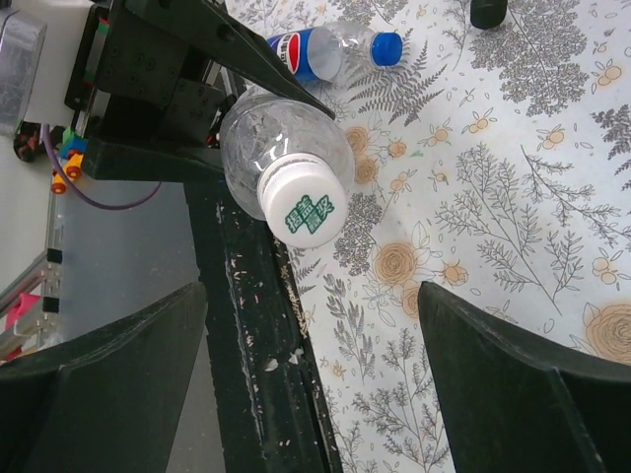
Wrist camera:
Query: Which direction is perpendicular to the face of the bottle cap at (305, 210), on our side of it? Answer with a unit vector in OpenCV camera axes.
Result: x=0.13, y=0.39, z=-0.91
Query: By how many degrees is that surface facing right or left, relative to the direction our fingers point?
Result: 9° right
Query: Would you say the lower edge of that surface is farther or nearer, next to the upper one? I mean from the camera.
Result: farther
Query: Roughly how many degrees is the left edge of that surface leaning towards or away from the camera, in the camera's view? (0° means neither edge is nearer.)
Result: 6° towards
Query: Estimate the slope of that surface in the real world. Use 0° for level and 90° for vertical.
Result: 58°
